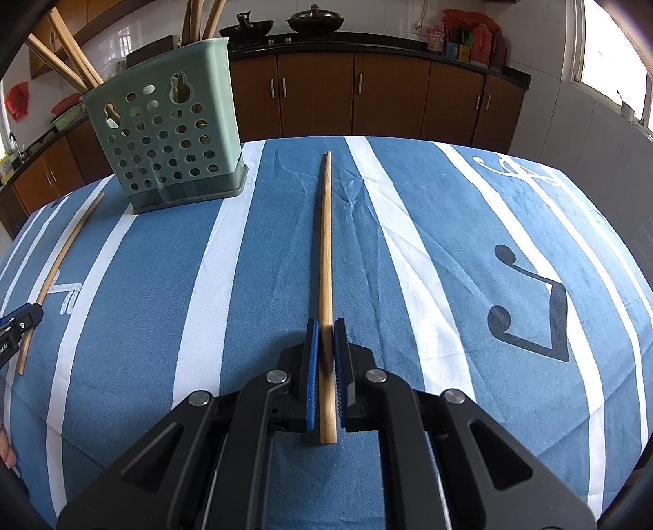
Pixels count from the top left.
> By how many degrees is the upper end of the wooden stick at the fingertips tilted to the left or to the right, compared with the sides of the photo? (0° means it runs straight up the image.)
0 degrees
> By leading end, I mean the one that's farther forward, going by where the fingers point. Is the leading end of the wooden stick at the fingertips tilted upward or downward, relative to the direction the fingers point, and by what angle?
34 degrees upward
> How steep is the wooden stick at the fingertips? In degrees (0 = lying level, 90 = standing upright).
1 degree
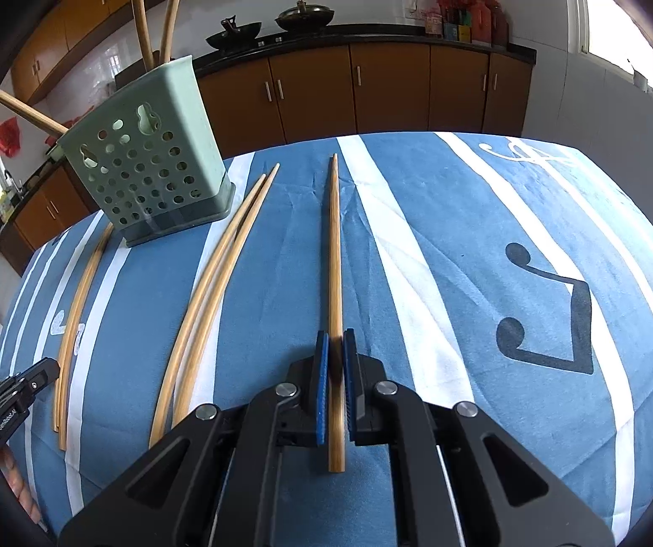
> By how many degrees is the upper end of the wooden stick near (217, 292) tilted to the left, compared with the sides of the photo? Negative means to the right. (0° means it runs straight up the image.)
-21
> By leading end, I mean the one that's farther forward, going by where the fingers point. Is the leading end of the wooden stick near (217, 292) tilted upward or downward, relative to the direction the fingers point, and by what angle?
38 degrees upward
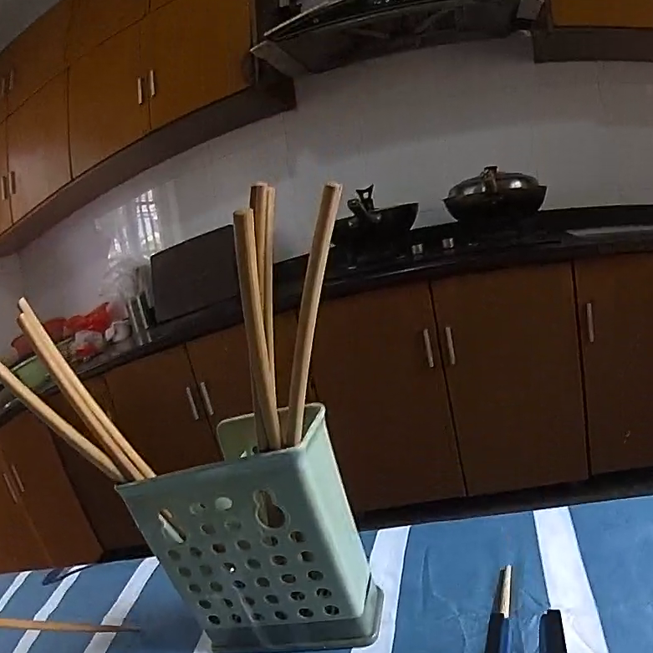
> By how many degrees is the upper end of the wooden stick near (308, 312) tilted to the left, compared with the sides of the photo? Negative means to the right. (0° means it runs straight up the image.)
-9
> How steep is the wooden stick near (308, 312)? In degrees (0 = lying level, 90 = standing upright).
66 degrees
